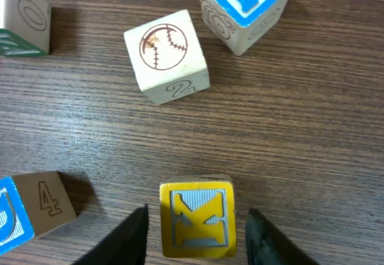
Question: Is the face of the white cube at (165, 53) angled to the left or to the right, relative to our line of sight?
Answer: Left

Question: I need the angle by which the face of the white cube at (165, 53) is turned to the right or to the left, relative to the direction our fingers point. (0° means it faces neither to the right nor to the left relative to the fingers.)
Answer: 6° left

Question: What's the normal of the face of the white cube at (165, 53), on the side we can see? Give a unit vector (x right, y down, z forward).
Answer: x=-0.12, y=-0.07, z=-0.99

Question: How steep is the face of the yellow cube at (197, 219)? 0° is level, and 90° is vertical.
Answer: 1°

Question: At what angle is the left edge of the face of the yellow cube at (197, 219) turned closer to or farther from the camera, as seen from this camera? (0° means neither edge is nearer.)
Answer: 4° farther

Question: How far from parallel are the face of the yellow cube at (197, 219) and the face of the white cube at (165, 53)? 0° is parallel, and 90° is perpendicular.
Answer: 2°

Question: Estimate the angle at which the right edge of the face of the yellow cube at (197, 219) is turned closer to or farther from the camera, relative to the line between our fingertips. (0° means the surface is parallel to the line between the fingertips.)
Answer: 4° closer

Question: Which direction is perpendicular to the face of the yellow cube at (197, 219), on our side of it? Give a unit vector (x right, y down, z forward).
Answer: x=-0.09, y=-0.08, z=-0.99

